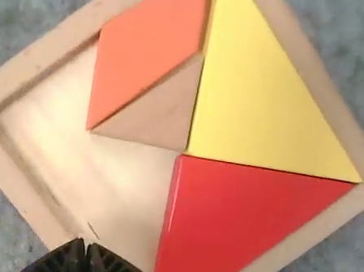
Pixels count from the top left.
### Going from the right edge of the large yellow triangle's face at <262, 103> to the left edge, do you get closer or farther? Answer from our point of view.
Closer.

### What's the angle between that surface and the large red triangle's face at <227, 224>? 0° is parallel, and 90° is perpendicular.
2 degrees.

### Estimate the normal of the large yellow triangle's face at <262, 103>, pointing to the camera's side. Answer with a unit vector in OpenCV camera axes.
[0.27, -0.07, -0.96]

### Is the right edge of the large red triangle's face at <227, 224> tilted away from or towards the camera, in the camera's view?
Away.

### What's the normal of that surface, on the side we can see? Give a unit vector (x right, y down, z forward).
[0.26, -0.04, -0.96]

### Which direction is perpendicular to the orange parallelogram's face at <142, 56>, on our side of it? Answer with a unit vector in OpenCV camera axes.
[0.21, -0.08, -0.98]

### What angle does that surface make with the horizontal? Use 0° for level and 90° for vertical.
3 degrees.

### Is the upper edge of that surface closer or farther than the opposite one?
Farther.

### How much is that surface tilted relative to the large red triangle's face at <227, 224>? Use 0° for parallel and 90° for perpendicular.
4 degrees.

